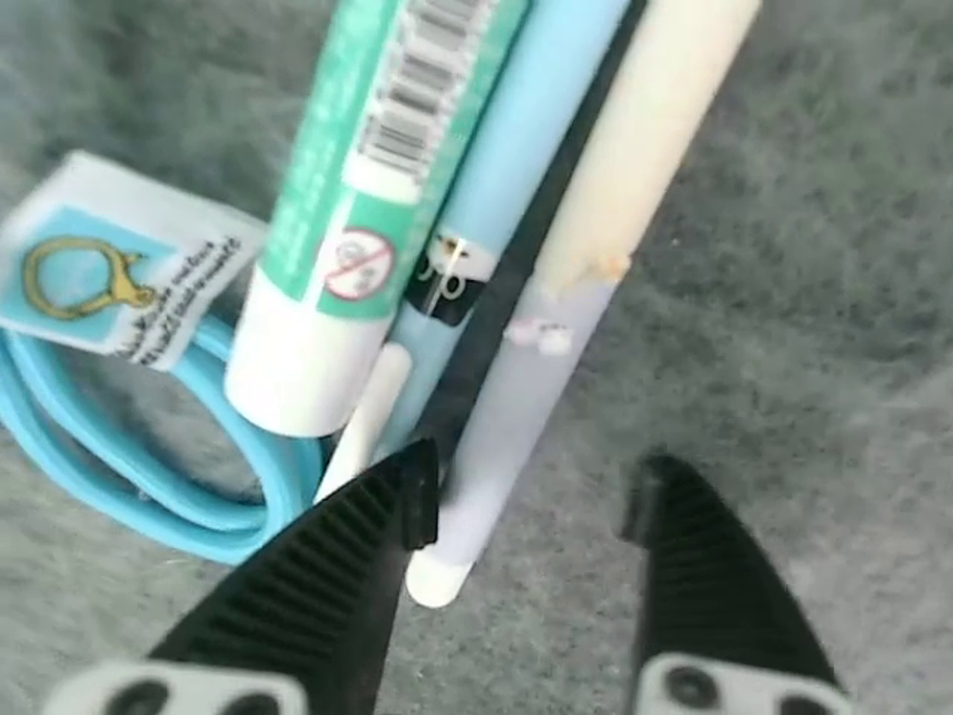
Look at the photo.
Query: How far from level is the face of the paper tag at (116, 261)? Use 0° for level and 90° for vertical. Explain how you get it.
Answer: Normal (right, down, forward): [0.37, 0.58, -0.73]
Up: [-0.05, 0.52, -0.85]
Result: 25°
